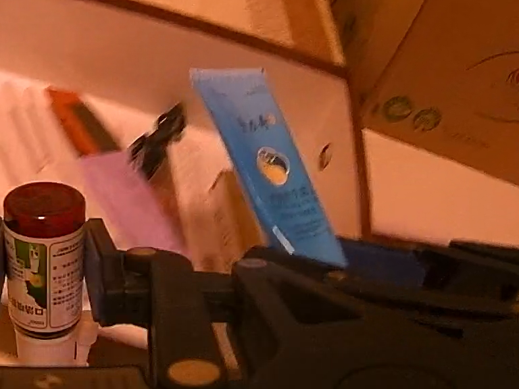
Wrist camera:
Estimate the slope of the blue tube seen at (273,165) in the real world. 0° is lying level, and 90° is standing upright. 7°
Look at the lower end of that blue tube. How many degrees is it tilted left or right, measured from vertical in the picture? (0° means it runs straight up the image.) Right by 26°
